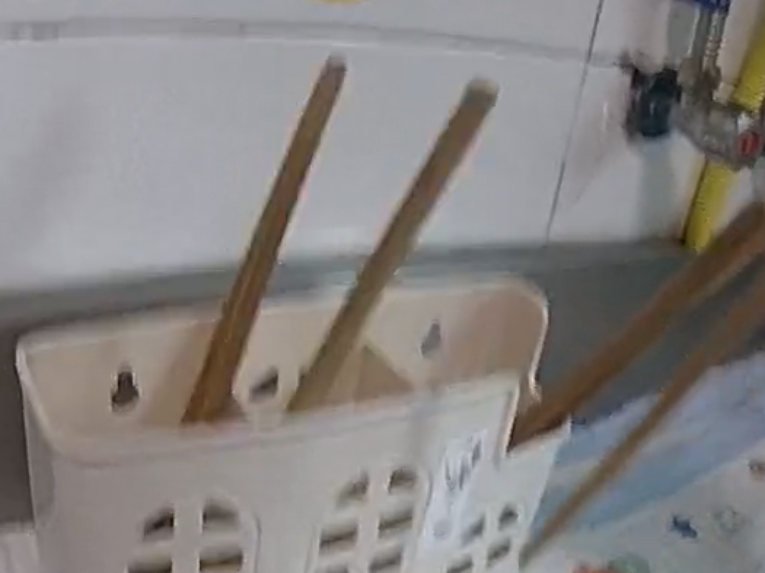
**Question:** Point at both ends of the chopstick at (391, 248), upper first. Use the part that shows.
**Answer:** (487, 82) and (298, 417)

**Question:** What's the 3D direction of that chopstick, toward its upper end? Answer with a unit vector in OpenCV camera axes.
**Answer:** [0.47, -0.83, -0.32]

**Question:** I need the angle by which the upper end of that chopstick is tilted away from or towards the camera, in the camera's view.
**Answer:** Towards by 17°.

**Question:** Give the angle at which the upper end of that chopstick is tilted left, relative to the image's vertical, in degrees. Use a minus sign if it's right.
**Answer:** -29

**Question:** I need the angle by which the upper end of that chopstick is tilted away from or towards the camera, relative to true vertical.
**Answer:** Away by 4°.

